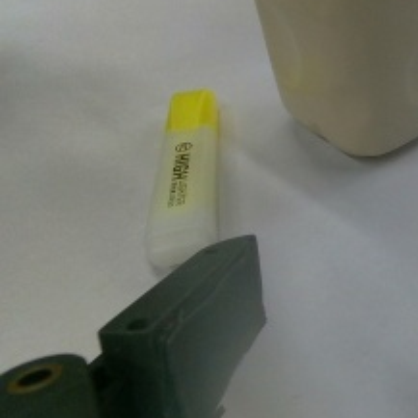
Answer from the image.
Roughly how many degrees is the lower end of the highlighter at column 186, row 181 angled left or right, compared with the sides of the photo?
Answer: left by 7 degrees
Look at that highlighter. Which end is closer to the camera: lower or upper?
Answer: the lower end
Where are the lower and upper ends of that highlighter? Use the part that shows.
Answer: column 176, row 273 and column 198, row 87
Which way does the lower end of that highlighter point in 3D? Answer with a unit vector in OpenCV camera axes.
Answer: [-0.04, 0.68, -0.74]
